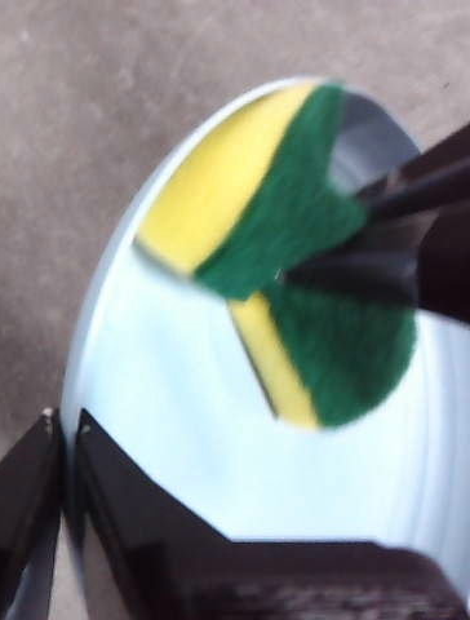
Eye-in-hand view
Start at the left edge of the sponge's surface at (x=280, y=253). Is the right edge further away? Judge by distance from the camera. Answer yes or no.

Yes.

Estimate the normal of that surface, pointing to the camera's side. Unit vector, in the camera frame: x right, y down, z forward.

(0.55, 0.18, -0.82)

